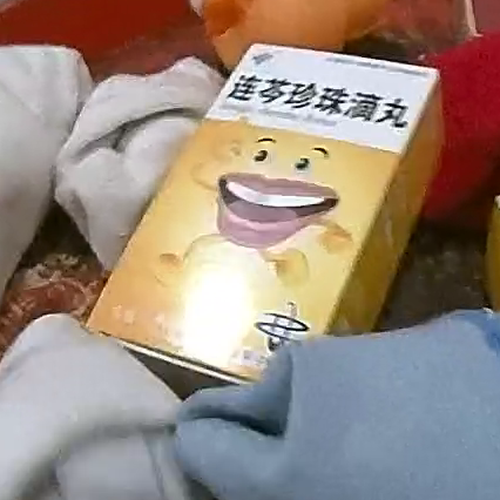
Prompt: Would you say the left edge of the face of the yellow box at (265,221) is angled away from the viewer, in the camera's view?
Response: yes

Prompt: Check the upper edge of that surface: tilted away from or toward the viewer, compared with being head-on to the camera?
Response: away

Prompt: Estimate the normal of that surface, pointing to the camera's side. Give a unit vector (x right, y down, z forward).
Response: (-0.26, -0.54, -0.80)

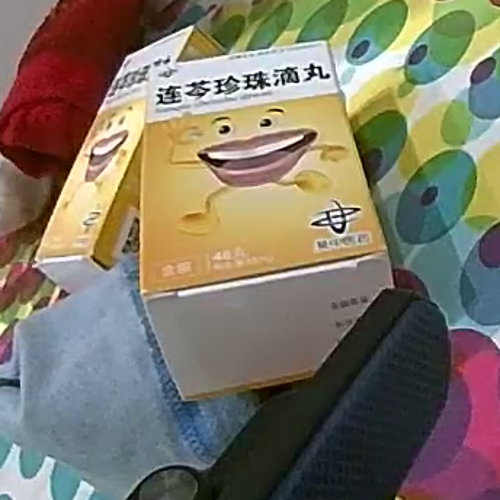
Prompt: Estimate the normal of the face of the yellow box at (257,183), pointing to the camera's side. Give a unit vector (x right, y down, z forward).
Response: (-0.19, -0.73, -0.66)

